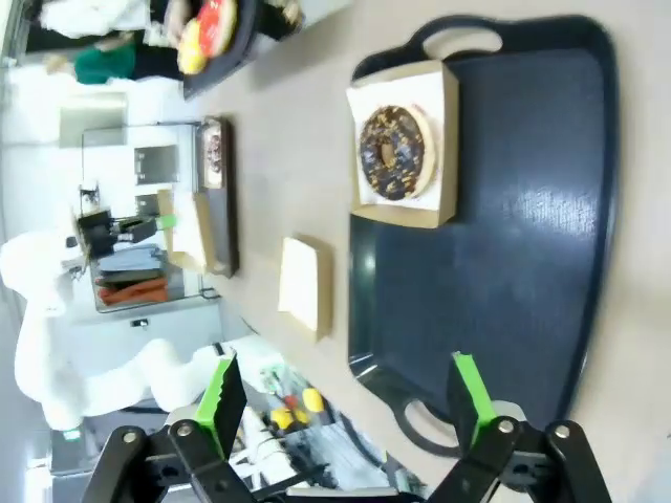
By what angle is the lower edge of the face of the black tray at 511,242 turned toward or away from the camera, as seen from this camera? 6° away
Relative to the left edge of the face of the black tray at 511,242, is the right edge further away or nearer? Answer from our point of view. Nearer
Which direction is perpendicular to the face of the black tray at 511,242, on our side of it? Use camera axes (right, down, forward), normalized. (-0.83, 0.11, -0.54)
